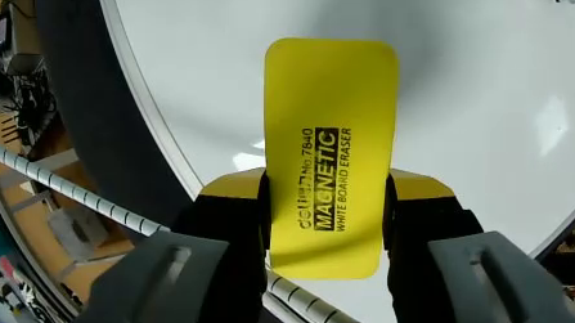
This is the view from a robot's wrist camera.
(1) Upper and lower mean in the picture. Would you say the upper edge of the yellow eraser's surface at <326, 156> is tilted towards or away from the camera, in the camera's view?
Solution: Towards.
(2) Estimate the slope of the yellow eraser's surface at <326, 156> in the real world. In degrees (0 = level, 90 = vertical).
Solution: 2 degrees.
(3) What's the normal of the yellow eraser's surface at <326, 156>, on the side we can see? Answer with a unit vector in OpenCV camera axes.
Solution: x=-0.15, y=0.33, z=-0.93
